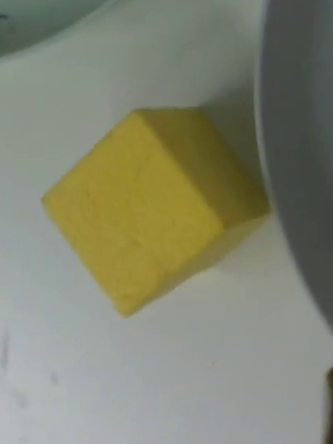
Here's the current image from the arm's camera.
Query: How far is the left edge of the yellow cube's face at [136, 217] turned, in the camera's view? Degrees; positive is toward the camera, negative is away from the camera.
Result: -27
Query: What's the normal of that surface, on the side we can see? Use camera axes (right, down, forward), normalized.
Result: x=-0.42, y=0.12, z=-0.90
